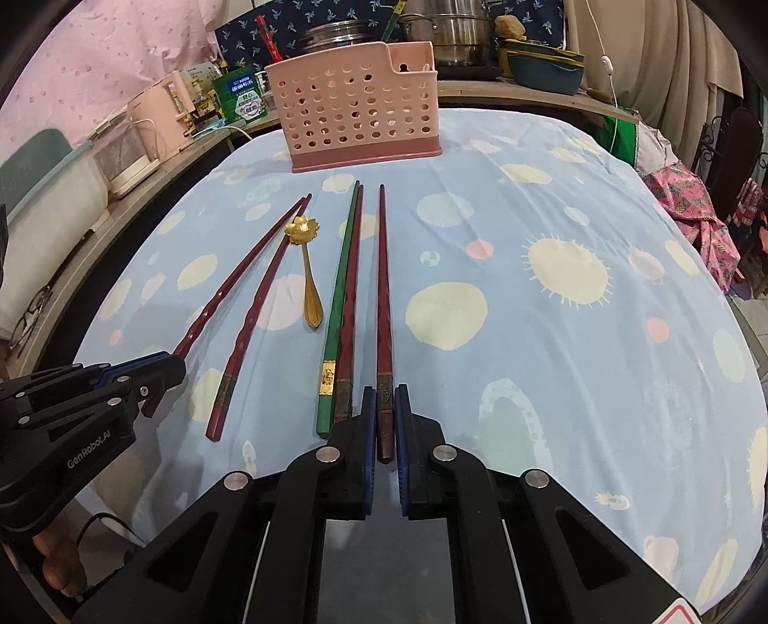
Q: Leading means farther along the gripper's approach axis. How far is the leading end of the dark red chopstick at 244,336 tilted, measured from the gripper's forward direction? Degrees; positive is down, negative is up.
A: -38
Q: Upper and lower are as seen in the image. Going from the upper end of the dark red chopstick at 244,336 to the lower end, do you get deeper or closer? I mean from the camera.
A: Closer
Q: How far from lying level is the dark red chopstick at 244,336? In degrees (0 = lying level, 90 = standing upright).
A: 2°
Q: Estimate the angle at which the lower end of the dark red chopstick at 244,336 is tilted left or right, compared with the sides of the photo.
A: Left by 20°
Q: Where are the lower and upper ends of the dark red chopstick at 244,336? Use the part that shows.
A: 211,440 and 288,236
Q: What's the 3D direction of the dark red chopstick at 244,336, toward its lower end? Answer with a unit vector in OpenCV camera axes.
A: x=-0.07, y=0.77, z=-0.63
